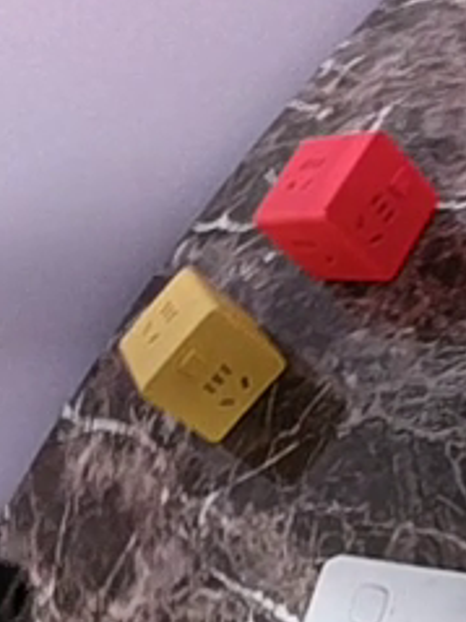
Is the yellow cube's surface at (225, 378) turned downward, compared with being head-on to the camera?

Yes.

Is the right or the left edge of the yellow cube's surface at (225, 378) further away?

The right edge.

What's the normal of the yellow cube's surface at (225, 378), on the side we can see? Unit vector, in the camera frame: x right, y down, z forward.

[0.28, 0.35, -0.89]

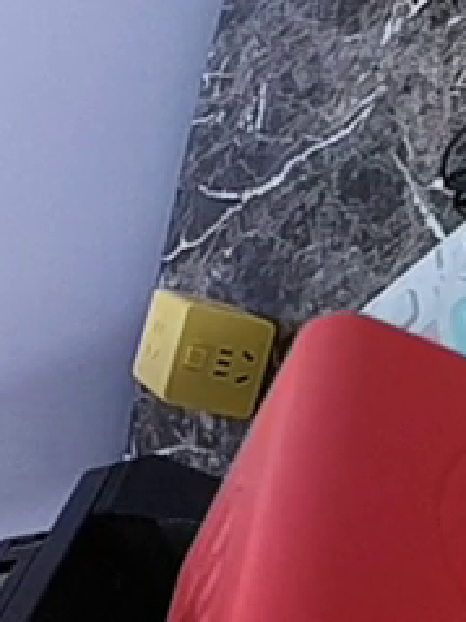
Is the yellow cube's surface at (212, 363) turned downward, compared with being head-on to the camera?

Yes.

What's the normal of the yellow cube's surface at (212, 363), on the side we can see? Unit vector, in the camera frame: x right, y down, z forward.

[0.35, 0.17, -0.92]

